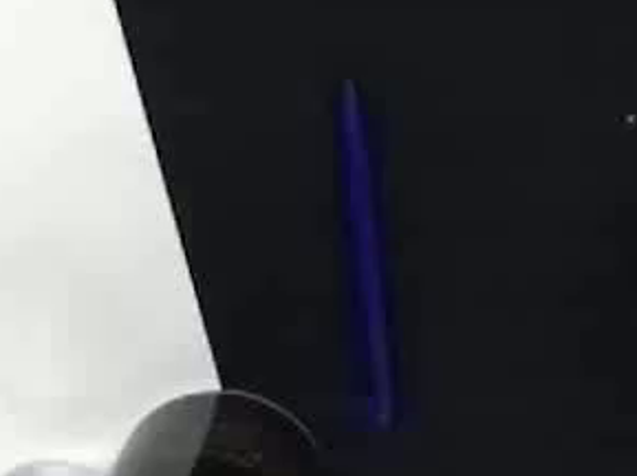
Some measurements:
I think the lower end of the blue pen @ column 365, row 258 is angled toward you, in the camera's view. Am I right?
No.
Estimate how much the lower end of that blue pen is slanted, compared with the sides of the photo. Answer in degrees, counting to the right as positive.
5
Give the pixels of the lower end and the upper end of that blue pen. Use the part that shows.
column 380, row 431 and column 349, row 80
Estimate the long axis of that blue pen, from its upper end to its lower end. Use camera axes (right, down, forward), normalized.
(0.09, 0.96, 0.28)
